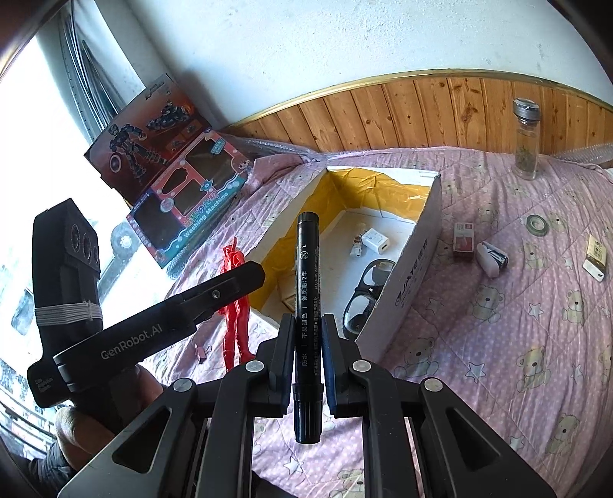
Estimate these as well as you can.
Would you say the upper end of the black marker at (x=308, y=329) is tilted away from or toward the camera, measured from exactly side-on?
away
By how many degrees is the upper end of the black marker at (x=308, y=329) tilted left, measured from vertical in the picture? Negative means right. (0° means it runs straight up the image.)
1
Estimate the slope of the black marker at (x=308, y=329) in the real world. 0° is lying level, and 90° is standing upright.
17°
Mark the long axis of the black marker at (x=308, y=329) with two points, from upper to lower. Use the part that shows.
(x=306, y=211) and (x=309, y=444)
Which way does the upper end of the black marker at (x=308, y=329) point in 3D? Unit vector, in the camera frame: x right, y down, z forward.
x=-0.01, y=-0.89, z=0.46
